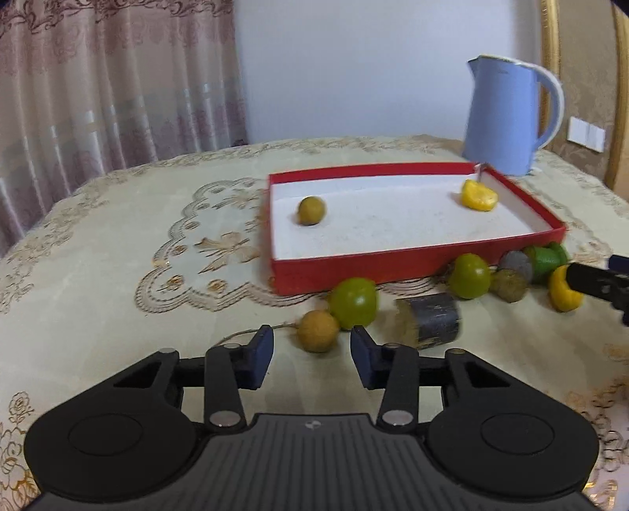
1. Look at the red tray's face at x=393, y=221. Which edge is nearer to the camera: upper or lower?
lower
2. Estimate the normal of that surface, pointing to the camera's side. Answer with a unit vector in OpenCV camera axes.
x=-0.04, y=-0.79, z=-0.61
